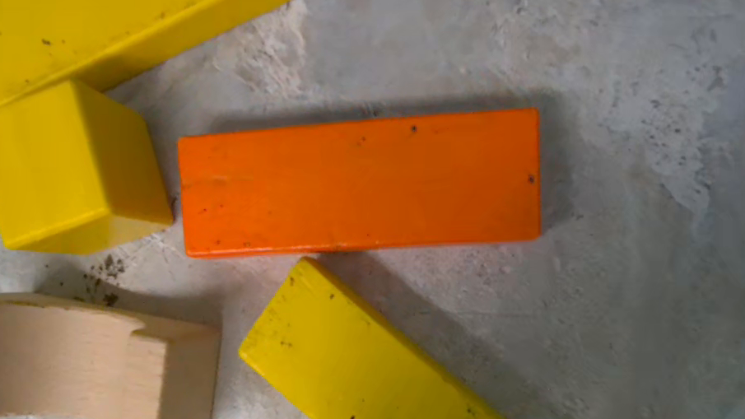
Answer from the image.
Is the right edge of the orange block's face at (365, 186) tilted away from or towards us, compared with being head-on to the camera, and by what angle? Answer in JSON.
{"direction": "towards", "degrees": 8}

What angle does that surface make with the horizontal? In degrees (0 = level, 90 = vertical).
1 degree.

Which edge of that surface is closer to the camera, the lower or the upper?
Lower.

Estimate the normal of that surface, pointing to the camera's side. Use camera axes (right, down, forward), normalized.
(-0.12, -0.11, -0.99)

